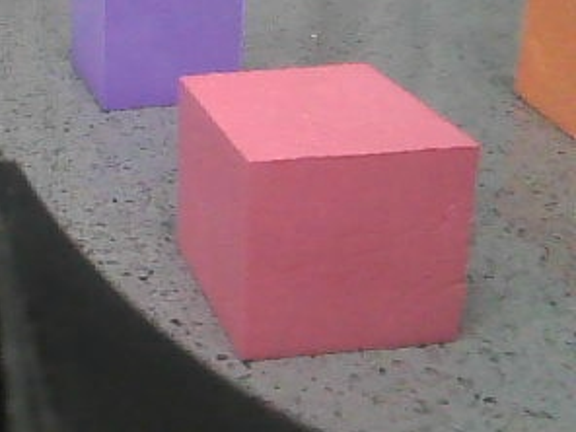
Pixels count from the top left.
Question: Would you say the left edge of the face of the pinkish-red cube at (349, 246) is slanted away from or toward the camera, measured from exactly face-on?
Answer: toward

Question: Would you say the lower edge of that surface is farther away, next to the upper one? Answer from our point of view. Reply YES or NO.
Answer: YES

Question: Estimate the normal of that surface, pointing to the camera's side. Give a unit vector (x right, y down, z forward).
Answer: [0.34, 0.48, -0.81]

